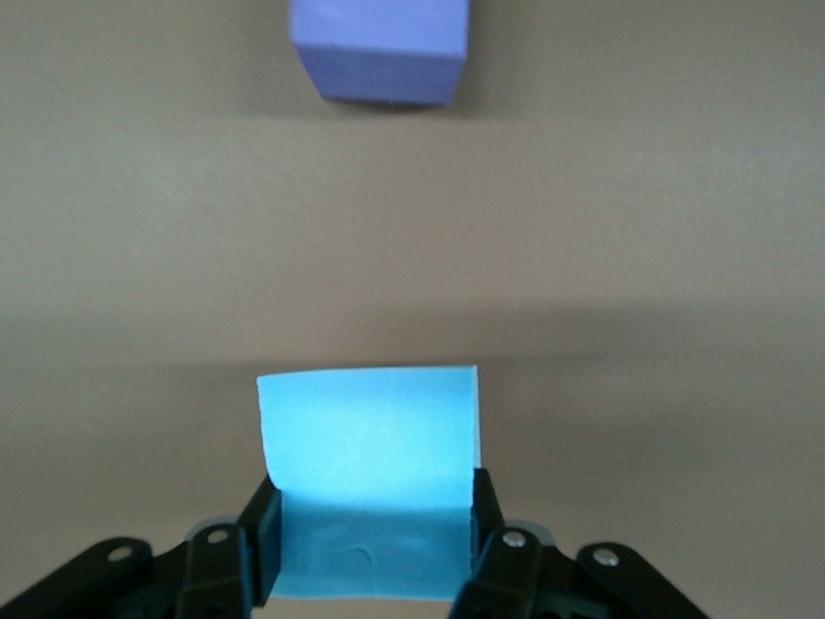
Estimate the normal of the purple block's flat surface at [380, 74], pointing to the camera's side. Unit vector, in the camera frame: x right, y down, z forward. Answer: x=-0.06, y=1.00, z=0.06
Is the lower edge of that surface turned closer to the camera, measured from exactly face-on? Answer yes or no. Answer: no
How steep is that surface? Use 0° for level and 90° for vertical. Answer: 86°
